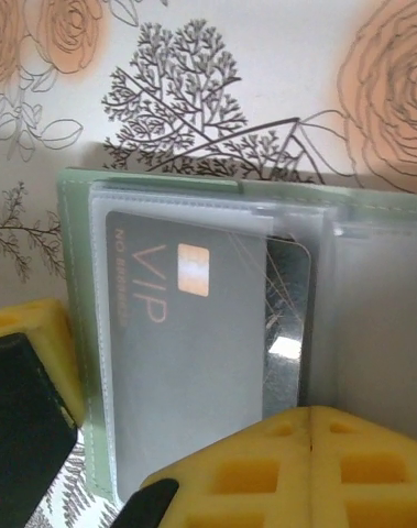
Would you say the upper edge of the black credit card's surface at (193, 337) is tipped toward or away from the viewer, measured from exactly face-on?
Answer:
toward the viewer
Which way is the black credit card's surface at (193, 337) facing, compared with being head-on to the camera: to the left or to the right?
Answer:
to the left
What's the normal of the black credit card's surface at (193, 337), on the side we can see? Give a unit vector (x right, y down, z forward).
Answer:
[-0.61, 0.18, -0.77]
